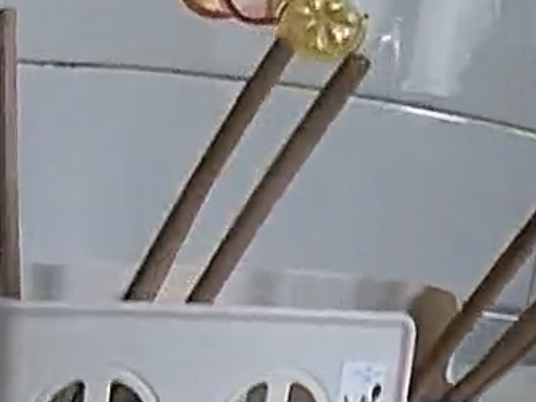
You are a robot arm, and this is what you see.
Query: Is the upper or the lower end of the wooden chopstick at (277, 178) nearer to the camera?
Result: the upper end
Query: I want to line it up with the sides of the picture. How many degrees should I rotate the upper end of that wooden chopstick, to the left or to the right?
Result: turn it to the left by 34 degrees
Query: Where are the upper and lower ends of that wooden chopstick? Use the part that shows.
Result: (362, 55) and (196, 304)
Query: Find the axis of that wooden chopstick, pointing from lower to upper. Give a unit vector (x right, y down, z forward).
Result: x=0.50, y=-0.80, z=-0.32
